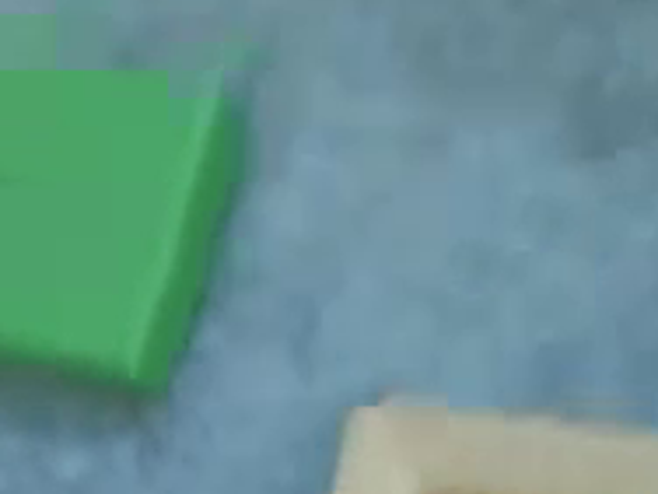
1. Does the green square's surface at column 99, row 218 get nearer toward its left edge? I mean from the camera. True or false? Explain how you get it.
Normal (right, down, forward): x=-0.39, y=-0.38, z=-0.84
Result: False
